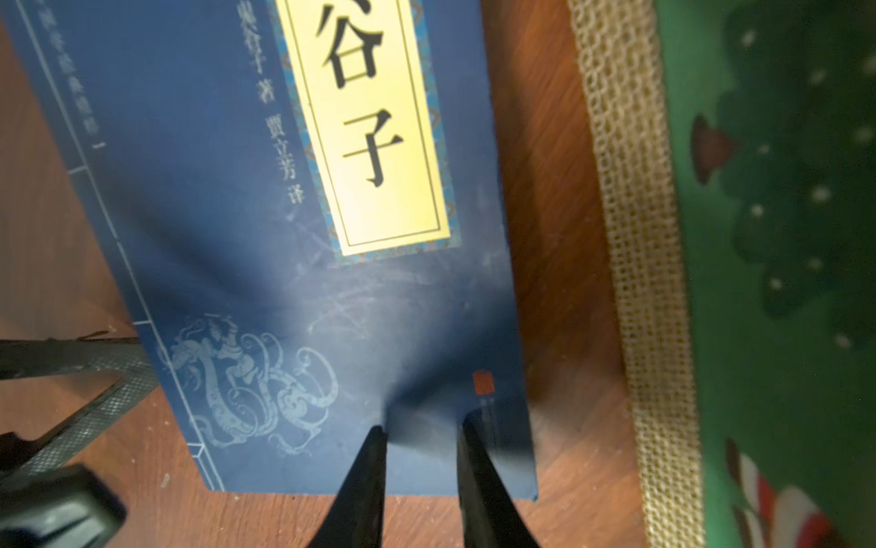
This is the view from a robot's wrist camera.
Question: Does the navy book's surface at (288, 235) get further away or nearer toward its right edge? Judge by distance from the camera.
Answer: Nearer

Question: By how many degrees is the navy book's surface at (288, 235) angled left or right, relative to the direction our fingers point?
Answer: 10 degrees left

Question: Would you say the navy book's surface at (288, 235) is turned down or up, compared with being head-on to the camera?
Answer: Down

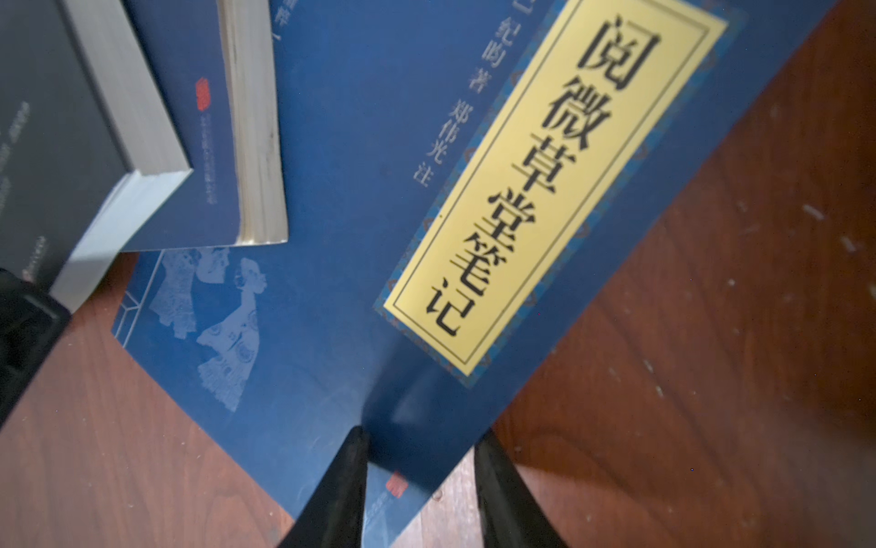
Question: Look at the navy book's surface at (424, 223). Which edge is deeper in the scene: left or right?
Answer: The left edge

